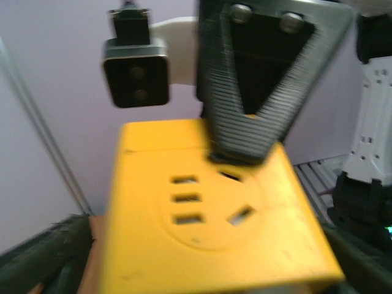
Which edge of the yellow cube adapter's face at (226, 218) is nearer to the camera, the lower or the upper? The lower edge
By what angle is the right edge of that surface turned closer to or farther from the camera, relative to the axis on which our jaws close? 1 degree closer to the camera
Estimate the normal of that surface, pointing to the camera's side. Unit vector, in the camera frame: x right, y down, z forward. [-0.01, -0.61, -0.79]
